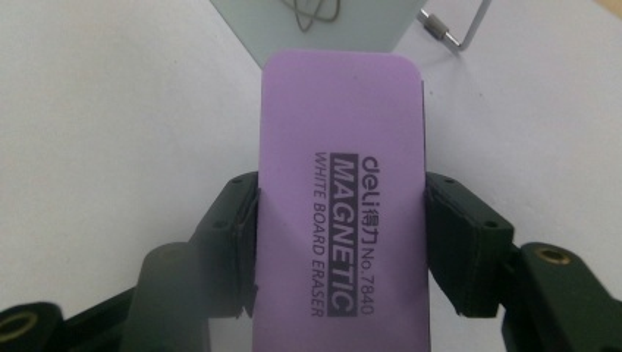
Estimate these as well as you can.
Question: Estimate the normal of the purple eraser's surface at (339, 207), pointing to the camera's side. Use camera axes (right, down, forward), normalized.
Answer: [0.04, -0.11, -0.99]

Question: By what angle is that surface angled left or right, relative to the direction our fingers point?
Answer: right by 2°

